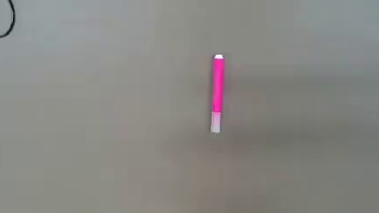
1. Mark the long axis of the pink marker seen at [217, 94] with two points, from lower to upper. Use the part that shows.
[215, 132] and [219, 55]
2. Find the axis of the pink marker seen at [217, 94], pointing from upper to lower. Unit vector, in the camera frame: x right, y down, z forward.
[-0.04, 0.98, 0.17]
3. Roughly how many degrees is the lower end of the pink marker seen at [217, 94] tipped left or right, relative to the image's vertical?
Left by 3 degrees
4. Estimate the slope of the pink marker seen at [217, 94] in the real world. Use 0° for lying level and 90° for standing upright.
0 degrees
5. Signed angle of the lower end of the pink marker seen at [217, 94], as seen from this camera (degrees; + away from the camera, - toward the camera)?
8
